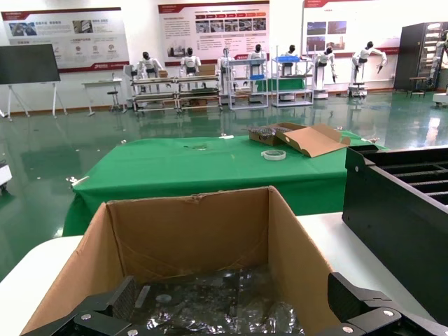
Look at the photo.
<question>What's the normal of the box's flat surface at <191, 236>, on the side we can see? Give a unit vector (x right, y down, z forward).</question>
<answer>(0.10, 0.36, -0.93)</answer>
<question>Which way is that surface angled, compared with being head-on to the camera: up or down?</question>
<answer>Down.</answer>
